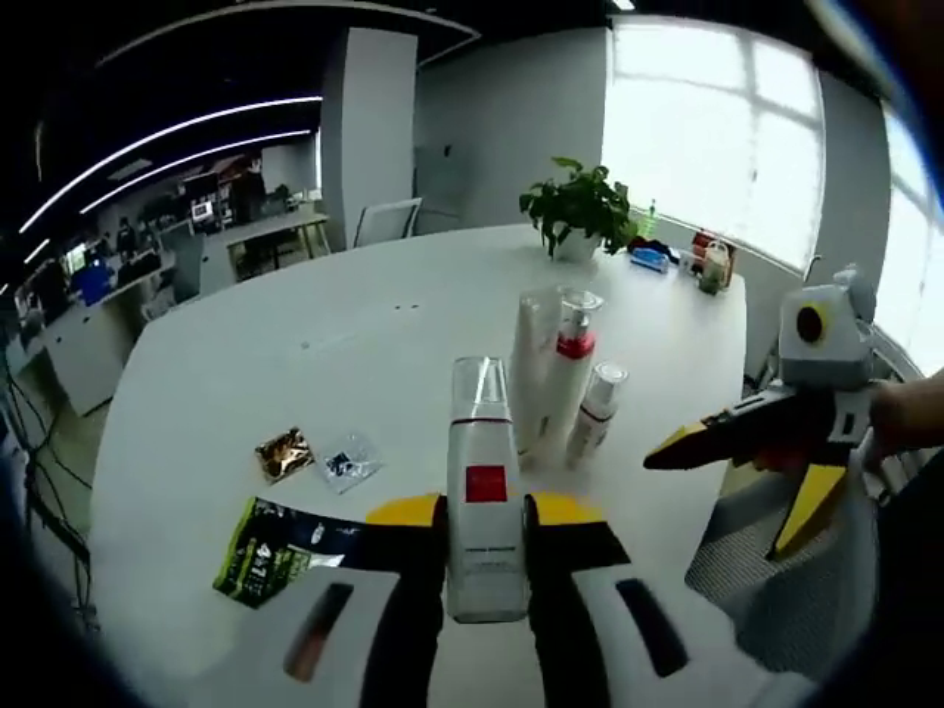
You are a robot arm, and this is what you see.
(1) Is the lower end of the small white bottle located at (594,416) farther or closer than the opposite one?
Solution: Farther.
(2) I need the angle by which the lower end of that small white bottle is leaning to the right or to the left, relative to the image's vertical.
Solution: 20 degrees left.
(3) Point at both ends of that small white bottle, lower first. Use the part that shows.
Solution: (573,468) and (613,363)
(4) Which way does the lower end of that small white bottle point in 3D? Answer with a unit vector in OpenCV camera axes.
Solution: x=-0.07, y=0.88, z=0.48
